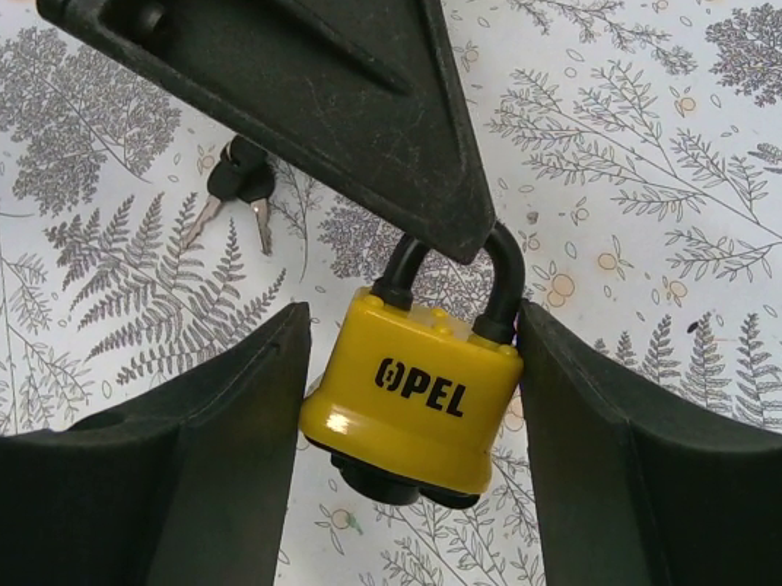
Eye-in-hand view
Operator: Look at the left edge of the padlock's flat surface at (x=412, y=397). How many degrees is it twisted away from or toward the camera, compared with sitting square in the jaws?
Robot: toward the camera by 2 deg
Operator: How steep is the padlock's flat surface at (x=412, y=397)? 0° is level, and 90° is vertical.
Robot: 20 deg
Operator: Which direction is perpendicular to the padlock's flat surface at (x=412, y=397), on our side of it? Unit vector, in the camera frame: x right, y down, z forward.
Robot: x=-0.03, y=0.07, z=-1.00
